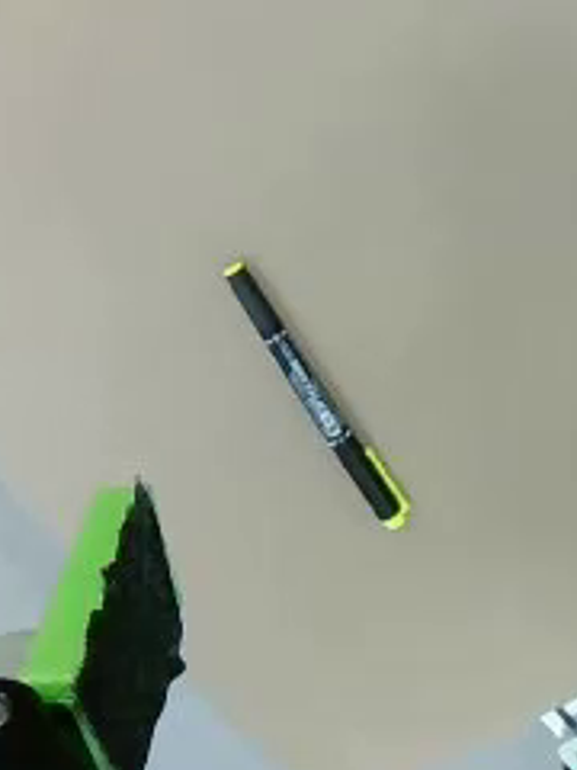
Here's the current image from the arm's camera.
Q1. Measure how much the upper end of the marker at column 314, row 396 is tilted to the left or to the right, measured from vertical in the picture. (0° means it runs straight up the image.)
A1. to the left by 34 degrees

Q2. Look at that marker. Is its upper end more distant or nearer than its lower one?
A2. nearer

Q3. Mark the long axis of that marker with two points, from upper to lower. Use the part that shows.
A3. column 228, row 267 and column 403, row 525

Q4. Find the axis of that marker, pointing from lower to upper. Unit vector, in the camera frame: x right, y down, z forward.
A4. (-0.54, -0.81, -0.22)

